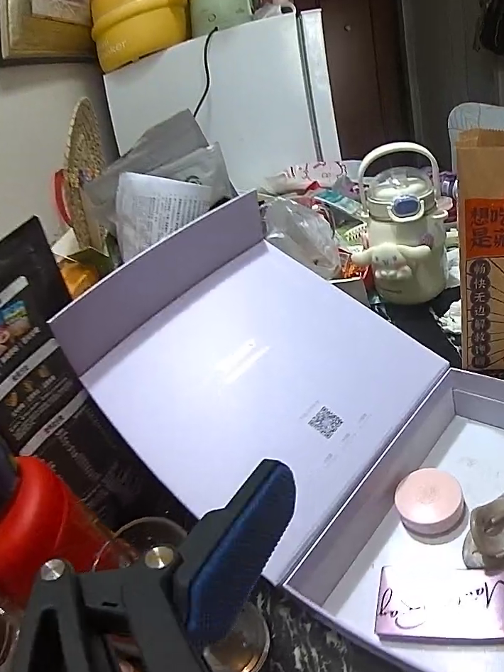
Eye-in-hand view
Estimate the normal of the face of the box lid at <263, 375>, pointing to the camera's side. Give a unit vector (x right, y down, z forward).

(-0.06, -0.63, -0.78)

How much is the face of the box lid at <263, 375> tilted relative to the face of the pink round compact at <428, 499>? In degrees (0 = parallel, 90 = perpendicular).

23°

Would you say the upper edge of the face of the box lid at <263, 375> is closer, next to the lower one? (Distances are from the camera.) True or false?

false

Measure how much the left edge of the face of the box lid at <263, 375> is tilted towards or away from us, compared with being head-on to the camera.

4° away

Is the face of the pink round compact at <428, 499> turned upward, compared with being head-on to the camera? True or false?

true

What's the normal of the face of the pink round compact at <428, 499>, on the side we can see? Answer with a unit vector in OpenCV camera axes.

(-0.33, -0.79, -0.52)

